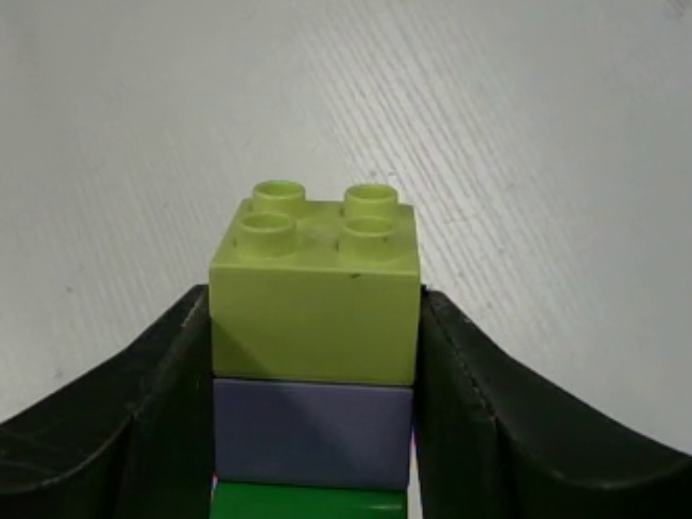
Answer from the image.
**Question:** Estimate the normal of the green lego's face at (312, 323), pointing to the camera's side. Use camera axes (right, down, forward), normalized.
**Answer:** [-0.04, 0.40, -0.92]

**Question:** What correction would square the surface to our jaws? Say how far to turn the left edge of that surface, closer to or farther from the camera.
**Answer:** Turn it closer to the camera by 3 deg.

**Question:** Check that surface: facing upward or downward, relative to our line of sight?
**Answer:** Downward.

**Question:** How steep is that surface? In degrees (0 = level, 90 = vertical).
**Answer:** 40 deg.

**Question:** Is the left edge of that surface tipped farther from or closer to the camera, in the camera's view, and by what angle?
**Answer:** Farther from the camera by 5 deg.

